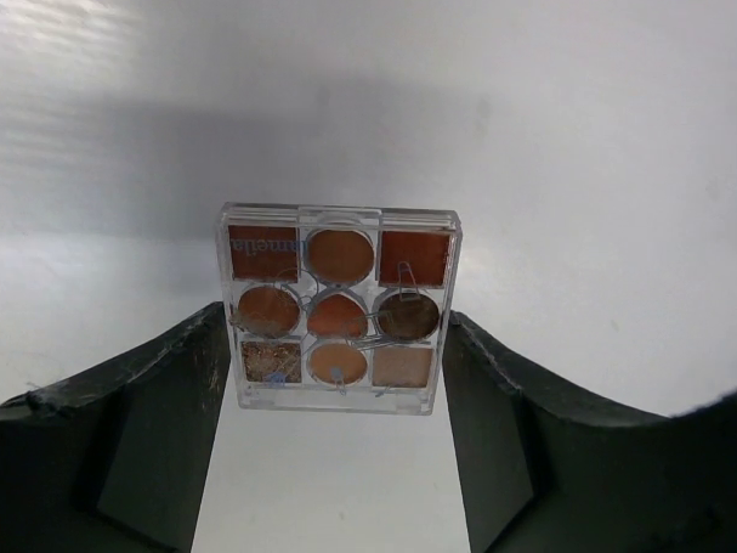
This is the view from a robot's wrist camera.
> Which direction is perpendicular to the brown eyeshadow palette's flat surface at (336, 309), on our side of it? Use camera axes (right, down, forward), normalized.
(0.00, 0.57, -0.82)
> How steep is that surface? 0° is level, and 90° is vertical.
20°
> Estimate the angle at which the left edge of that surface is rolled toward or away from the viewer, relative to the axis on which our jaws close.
away by 1°
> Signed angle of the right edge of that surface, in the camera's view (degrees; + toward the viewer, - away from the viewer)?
4
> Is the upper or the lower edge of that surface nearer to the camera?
upper
